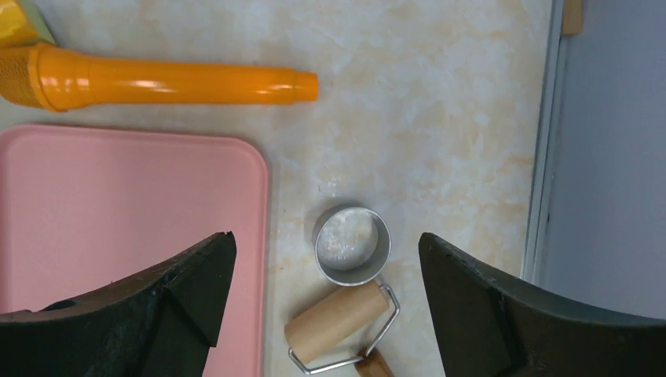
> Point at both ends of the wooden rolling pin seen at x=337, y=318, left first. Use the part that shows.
x=290, y=347 and x=381, y=290
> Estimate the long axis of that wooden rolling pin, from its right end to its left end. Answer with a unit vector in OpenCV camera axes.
x=-0.86, y=0.50, z=-0.11
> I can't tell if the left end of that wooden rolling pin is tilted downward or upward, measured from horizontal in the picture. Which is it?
Down
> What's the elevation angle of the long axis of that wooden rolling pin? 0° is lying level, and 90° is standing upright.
0 deg
